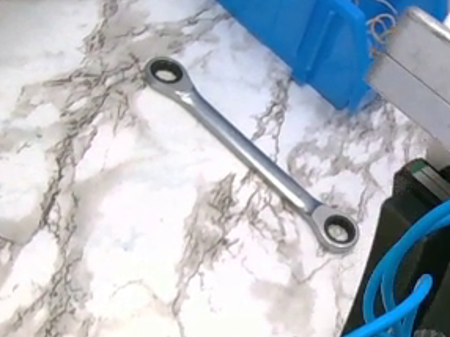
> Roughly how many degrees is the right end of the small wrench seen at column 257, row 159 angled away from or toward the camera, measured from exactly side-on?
toward the camera by 17°
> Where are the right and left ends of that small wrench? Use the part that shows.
column 353, row 246 and column 148, row 61
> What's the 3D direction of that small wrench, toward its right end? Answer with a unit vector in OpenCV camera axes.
x=0.70, y=0.65, z=-0.30
